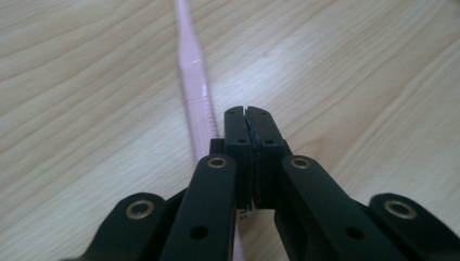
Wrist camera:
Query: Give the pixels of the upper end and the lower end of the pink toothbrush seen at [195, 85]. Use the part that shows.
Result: [181, 0] and [207, 160]
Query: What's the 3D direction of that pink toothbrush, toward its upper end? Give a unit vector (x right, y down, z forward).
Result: x=-0.19, y=-0.94, z=0.28
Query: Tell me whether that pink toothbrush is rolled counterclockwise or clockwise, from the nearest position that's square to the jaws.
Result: CCW.
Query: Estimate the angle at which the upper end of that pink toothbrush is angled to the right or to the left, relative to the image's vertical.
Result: 9° left.
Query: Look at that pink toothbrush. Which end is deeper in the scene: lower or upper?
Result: Upper.
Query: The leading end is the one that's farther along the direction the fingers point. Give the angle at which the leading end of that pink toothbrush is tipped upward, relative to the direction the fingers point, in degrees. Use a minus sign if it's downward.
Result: 56
